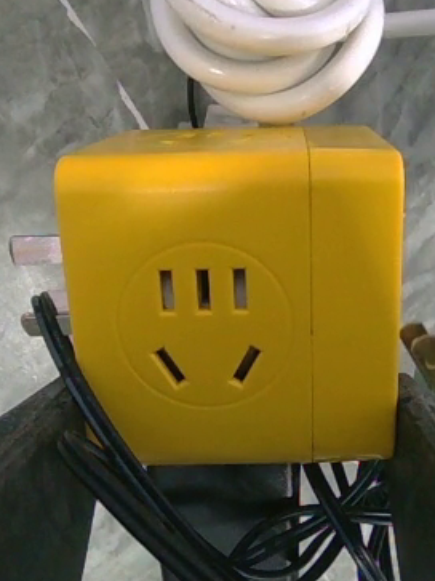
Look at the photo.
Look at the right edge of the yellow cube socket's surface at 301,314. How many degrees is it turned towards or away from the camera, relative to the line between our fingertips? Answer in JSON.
{"direction": "away", "degrees": 1}
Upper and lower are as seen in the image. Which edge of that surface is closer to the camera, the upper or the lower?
the upper edge
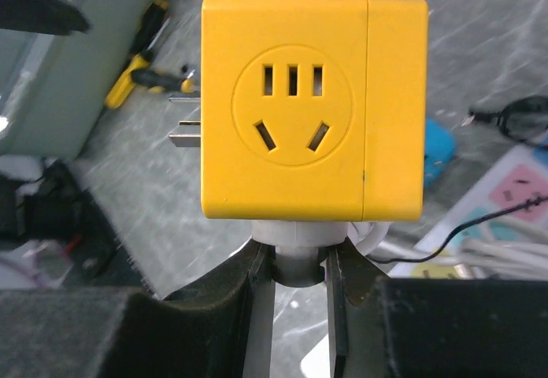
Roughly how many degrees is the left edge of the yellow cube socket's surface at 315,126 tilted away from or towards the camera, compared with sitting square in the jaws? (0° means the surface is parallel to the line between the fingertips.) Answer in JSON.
{"direction": "away", "degrees": 1}
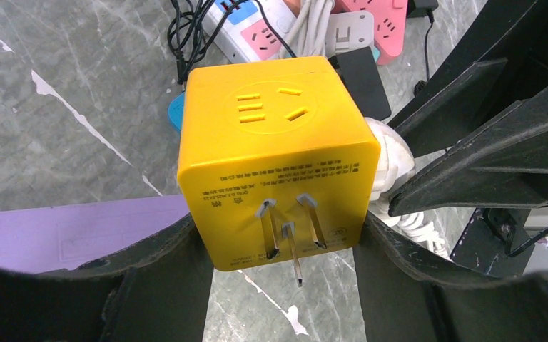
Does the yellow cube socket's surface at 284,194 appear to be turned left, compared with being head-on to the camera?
nope
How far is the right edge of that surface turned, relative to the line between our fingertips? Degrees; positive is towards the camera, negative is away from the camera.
-12
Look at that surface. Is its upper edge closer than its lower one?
yep
